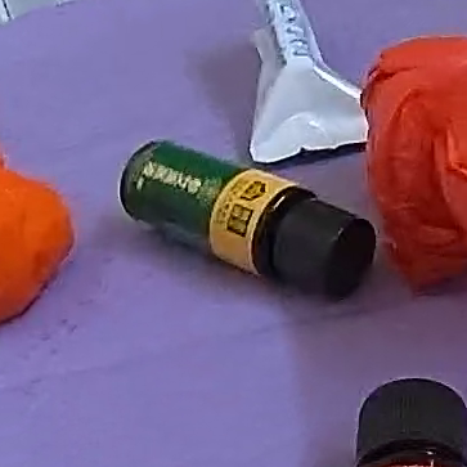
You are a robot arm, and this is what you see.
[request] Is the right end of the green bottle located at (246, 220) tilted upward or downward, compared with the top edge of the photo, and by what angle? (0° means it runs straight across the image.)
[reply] 24° down
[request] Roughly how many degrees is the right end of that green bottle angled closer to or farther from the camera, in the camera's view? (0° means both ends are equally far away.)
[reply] 38° closer
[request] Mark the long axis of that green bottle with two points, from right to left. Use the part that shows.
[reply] (367, 275) and (124, 167)
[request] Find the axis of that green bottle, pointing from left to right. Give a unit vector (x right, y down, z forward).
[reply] x=0.72, y=0.34, z=-0.61
